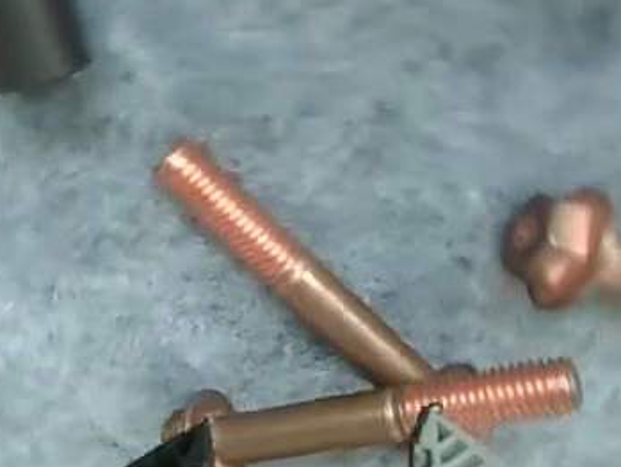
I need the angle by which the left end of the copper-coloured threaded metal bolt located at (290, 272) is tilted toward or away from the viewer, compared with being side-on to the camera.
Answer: 9° toward the viewer.
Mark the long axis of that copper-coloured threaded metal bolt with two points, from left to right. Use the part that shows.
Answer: (164, 155) and (416, 388)
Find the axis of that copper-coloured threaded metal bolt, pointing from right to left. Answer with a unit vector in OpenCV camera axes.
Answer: x=-0.72, y=-0.68, z=-0.14
